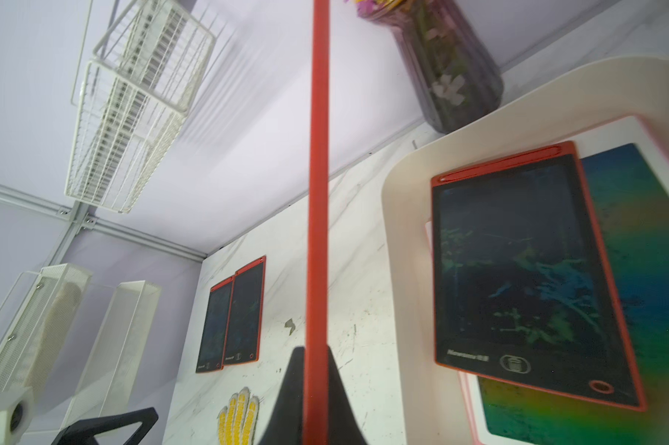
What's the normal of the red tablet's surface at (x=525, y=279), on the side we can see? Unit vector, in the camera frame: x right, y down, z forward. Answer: (-0.62, -0.37, -0.69)
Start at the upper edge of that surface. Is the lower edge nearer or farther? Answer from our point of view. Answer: nearer
